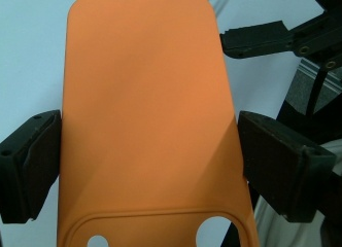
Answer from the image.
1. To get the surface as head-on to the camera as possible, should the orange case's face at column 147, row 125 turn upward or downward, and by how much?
Turn it down by 14°.
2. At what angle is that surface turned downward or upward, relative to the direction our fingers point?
Up by 32°.
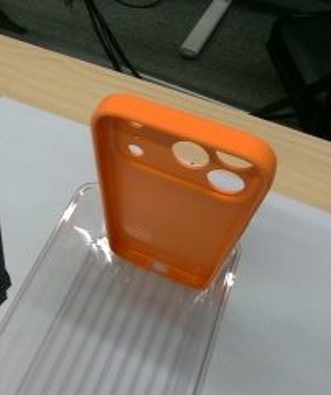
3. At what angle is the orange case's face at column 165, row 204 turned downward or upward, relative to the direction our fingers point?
Down by 39°.
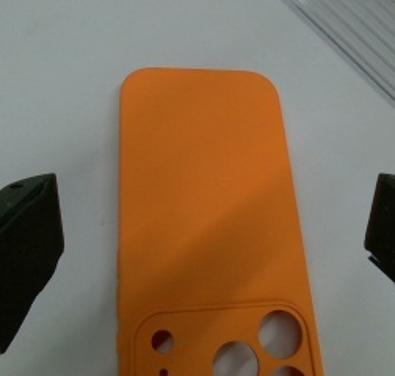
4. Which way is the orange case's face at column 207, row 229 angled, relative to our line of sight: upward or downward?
Up.
